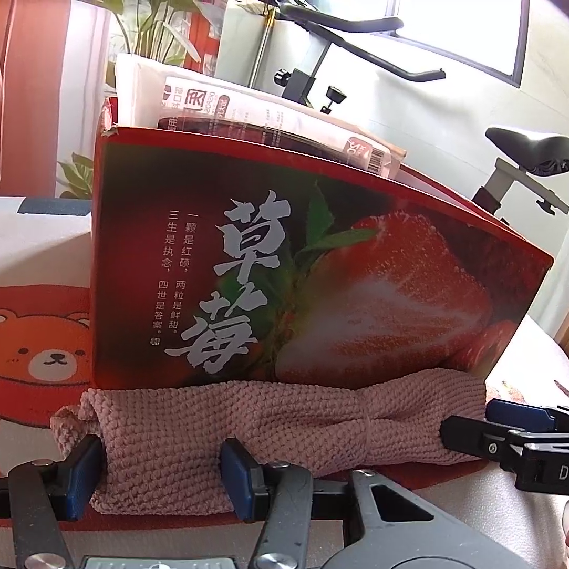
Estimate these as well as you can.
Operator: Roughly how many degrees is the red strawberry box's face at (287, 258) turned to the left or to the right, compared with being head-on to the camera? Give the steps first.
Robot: Normal (right, down, forward): (0.35, 0.50, -0.79)
Result: 24° to the right
